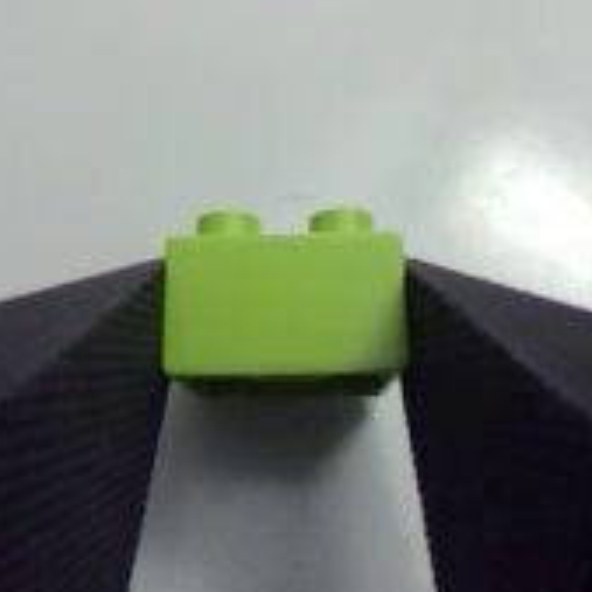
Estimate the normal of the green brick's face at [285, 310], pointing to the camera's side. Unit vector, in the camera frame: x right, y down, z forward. (-0.03, -0.13, -0.99)
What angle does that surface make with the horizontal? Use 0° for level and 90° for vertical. 19 degrees
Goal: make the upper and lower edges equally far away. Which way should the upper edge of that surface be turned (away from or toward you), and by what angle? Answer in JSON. {"turn": "toward", "degrees": 7}
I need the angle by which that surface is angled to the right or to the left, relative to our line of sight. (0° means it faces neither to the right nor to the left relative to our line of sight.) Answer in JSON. {"direction": "left", "degrees": 2}
